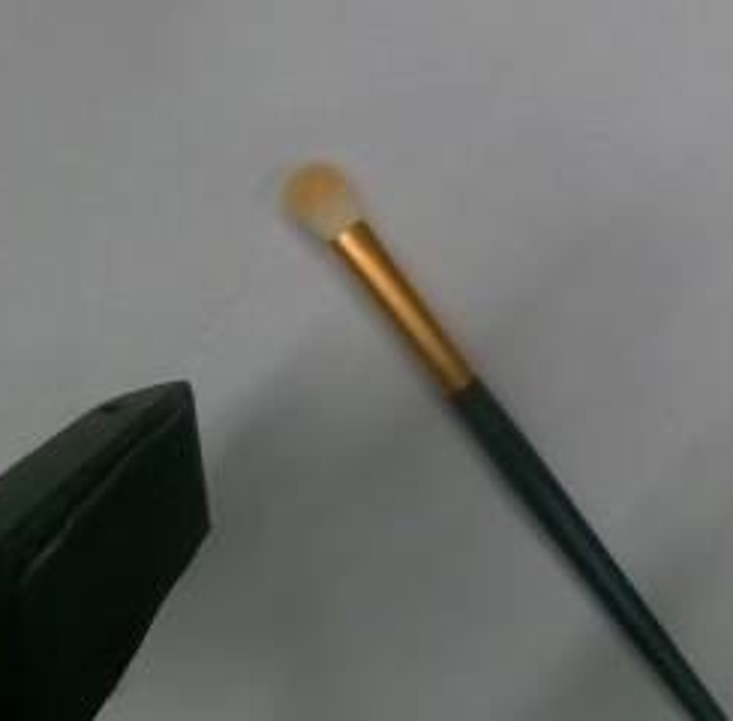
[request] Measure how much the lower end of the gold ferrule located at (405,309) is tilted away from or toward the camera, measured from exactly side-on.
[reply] 8° away from the camera
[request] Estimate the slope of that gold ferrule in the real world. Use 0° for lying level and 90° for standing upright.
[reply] 6°
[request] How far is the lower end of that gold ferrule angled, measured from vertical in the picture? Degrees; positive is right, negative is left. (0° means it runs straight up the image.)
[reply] 37
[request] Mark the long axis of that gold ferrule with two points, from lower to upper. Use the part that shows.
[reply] (463,387) and (345,229)
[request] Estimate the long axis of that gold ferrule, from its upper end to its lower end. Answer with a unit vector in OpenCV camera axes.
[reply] (0.61, 0.78, 0.15)
